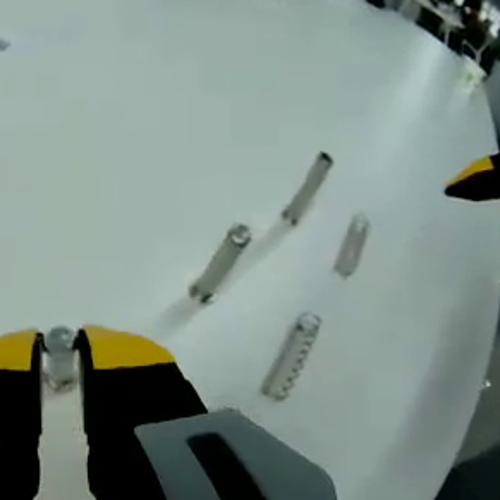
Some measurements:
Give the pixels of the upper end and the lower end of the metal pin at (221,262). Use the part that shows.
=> (245,225) and (196,299)
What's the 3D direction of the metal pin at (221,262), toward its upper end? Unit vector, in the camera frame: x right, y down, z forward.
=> (0.40, -0.56, -0.72)
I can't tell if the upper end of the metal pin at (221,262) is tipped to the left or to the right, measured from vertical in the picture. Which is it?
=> Right.
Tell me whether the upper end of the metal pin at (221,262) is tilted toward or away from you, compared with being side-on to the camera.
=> Toward.
